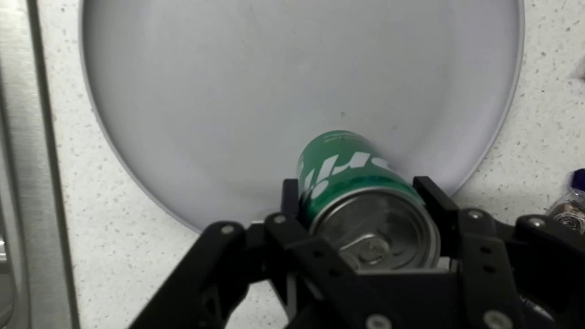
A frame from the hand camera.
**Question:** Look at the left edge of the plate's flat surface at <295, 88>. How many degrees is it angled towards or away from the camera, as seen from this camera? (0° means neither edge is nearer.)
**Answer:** 1 degree towards.

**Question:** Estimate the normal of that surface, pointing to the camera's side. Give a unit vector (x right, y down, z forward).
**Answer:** x=0.01, y=0.20, z=-0.98

